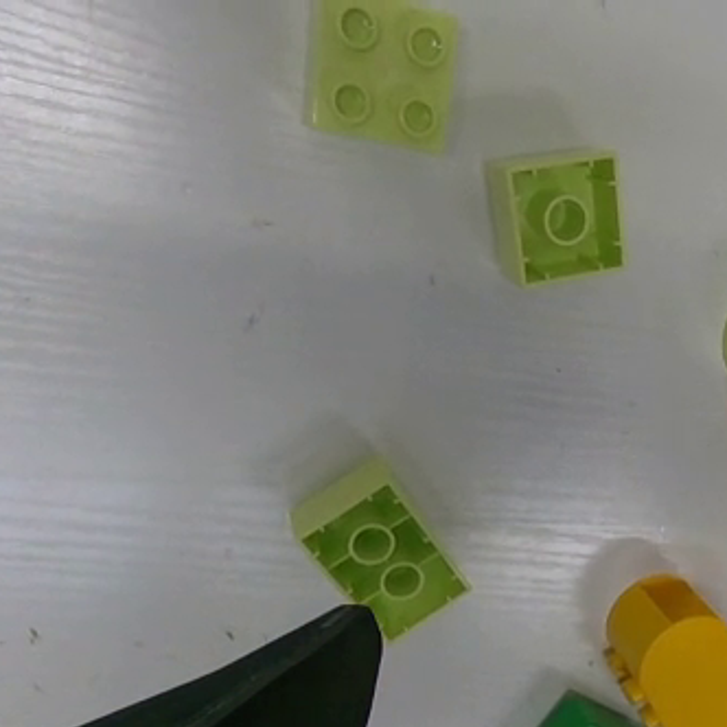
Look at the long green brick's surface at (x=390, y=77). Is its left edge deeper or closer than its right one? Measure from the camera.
Closer
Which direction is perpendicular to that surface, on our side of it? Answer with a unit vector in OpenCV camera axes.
x=0.19, y=0.30, z=-0.93
